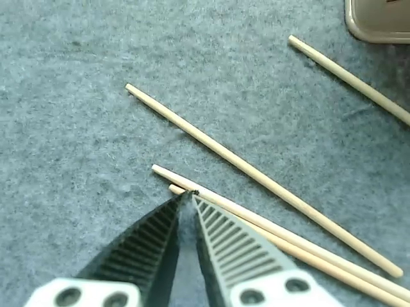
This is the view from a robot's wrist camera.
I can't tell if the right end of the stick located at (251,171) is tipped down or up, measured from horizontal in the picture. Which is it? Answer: down
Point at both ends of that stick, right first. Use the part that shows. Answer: (401,275) and (126,84)
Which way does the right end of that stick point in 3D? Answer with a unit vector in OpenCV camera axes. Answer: (0.79, 0.56, -0.24)
